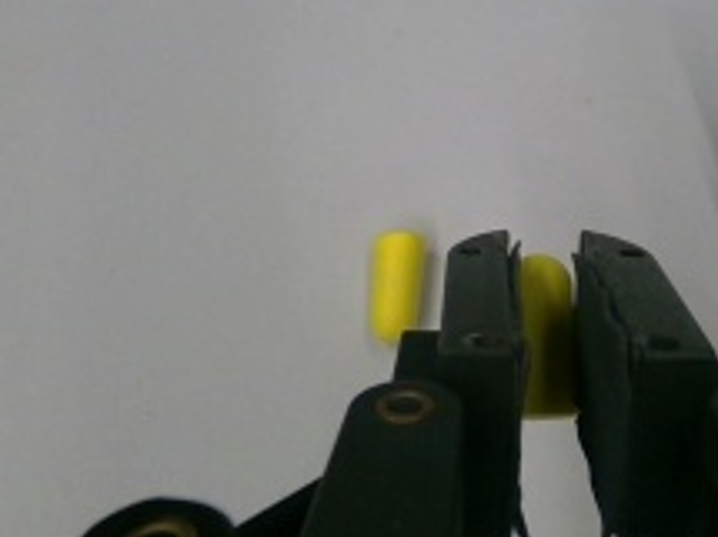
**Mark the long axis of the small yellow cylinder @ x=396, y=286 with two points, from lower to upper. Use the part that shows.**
x=391, y=342 and x=401, y=230

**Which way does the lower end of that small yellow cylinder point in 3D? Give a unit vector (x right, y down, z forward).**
[-0.10, 0.99, -0.14]

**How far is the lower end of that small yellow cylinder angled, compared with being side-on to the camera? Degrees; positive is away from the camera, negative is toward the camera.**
-7

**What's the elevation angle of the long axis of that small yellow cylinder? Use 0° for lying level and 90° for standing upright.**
8 degrees

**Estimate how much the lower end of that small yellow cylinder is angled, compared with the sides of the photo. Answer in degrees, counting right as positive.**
-5

